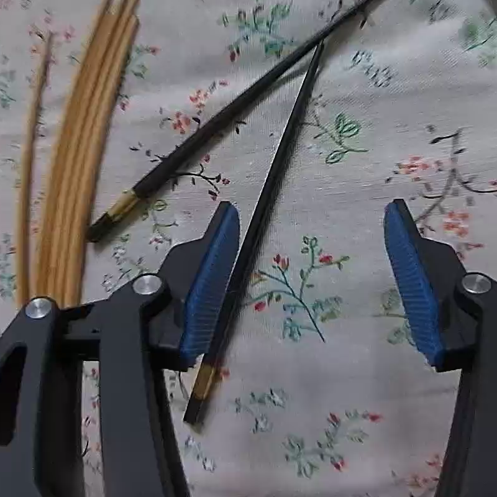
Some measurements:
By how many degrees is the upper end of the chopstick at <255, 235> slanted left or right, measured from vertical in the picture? 19° right
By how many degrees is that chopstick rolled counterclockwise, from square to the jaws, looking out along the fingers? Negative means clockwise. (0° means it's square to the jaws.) -21
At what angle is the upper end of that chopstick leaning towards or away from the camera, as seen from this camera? 12° towards
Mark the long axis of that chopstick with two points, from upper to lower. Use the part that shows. <323, 42> and <191, 425>
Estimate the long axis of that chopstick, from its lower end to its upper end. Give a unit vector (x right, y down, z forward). x=0.32, y=-0.93, z=-0.20
